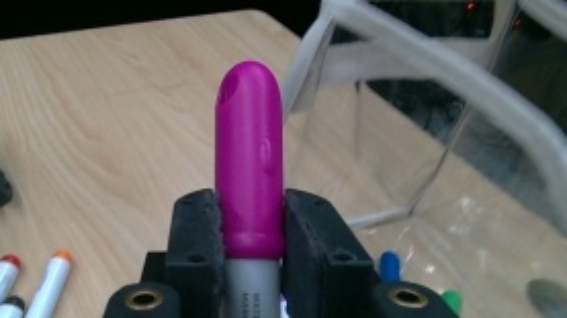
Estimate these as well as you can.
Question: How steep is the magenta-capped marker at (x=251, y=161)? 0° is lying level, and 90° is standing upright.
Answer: 31 degrees

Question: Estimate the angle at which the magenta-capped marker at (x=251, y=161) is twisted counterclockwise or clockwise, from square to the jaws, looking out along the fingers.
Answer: 0 degrees

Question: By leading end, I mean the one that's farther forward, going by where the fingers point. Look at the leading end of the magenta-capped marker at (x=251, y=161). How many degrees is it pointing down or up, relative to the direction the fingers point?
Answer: Up by 58 degrees

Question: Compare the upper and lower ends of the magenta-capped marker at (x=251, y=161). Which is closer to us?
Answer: Lower

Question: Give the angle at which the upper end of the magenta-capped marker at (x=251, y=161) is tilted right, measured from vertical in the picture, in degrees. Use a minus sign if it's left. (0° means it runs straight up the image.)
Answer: -1

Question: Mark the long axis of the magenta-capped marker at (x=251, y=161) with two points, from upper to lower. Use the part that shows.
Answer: (x=249, y=62) and (x=252, y=257)

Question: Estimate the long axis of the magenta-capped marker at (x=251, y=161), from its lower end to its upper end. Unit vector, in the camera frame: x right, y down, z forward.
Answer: [-0.04, -0.95, 0.31]

